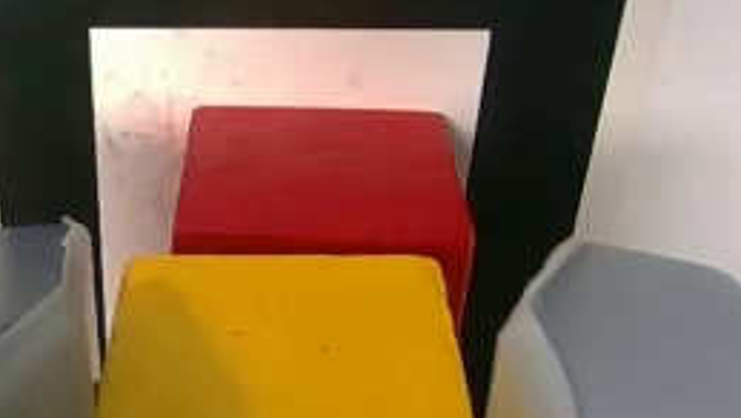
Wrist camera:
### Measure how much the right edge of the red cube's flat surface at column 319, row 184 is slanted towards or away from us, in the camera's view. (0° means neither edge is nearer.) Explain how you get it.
Normal (right, down, forward): x=0.08, y=-0.87, z=-0.49
Result: 7 deg away from us.

